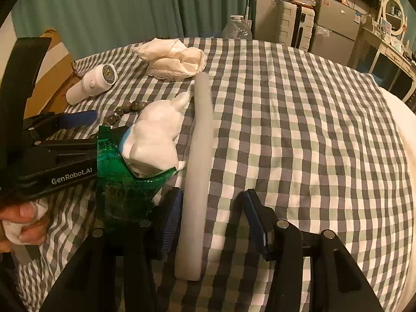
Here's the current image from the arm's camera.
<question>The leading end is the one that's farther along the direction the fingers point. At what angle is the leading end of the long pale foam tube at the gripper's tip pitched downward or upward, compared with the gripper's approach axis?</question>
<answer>46 degrees upward</answer>
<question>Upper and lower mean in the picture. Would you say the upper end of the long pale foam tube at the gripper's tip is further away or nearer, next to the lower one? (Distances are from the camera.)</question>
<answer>further away</answer>
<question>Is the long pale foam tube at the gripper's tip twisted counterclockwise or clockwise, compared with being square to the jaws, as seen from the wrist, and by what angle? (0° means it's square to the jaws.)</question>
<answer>4 degrees clockwise</answer>
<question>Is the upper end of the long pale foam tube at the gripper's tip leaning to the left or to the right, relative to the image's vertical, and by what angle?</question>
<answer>5 degrees to the right</answer>
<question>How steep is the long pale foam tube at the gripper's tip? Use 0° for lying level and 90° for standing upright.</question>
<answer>0 degrees</answer>
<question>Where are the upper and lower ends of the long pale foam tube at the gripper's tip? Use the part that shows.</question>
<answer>[208, 72] and [189, 280]</answer>
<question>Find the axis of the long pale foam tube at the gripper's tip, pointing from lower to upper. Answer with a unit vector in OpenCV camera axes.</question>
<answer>(0.06, -0.89, 0.46)</answer>
